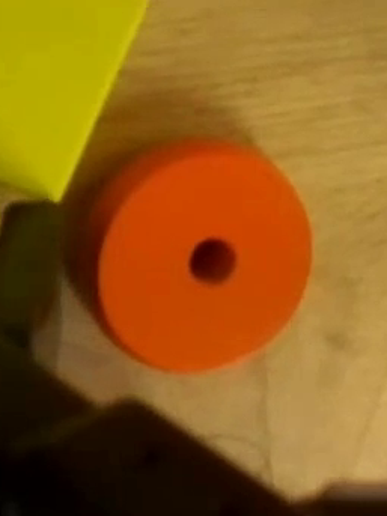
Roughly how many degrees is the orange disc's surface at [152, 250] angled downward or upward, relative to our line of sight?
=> 17° down
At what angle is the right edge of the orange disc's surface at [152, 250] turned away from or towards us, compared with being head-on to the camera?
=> 19° away
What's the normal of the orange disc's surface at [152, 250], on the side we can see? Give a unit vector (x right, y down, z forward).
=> x=0.35, y=0.28, z=-0.90
